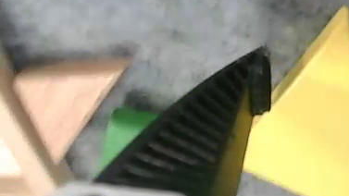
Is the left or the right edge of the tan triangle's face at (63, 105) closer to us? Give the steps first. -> Normal (right, down, forward): [-0.30, 0.64, -0.71]
Result: Right.
